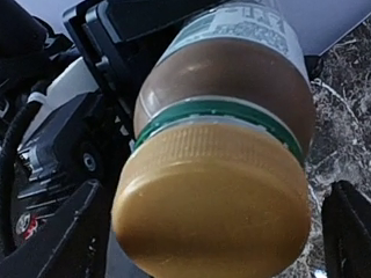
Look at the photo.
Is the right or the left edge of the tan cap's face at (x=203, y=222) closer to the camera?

the right edge

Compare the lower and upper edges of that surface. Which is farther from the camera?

the lower edge

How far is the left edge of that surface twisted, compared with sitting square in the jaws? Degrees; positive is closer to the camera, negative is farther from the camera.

-6

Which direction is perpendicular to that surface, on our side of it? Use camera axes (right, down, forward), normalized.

[-0.18, 0.47, -0.86]

